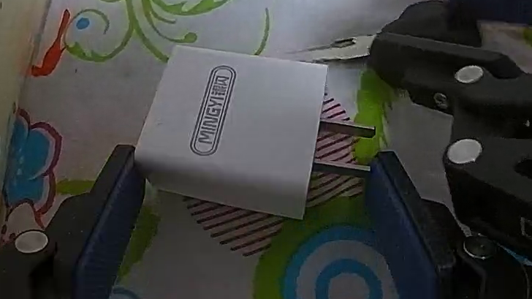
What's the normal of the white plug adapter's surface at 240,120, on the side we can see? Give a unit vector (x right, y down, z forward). [-0.03, -0.42, -0.91]
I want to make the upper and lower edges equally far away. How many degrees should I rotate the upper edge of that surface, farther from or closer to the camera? Turn it 29 degrees closer to the camera
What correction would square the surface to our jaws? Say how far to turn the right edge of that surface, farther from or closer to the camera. Turn it 4 degrees farther from the camera
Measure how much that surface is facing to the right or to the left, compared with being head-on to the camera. 5 degrees to the left
